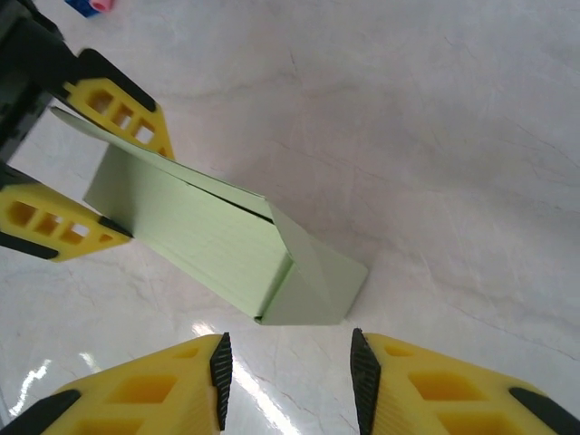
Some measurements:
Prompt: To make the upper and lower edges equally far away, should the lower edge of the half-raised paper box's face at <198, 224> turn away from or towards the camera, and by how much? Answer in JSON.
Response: {"turn": "away", "degrees": 13}

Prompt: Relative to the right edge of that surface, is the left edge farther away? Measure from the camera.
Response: yep

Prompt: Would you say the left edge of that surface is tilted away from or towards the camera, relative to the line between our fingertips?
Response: away

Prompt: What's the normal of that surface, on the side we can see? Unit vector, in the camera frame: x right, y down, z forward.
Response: [-0.45, -0.18, -0.88]

